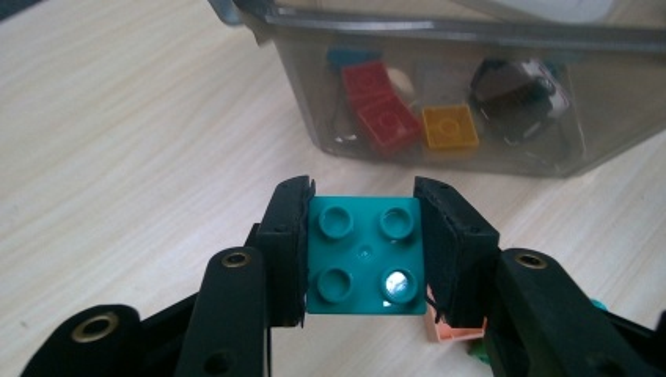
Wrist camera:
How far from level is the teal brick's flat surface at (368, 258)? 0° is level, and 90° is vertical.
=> 11°.
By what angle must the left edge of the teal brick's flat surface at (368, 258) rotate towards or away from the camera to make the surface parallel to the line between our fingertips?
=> Turn it away from the camera by 2°.
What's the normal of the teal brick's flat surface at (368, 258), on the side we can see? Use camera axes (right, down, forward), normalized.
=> [0.03, -0.26, -0.97]
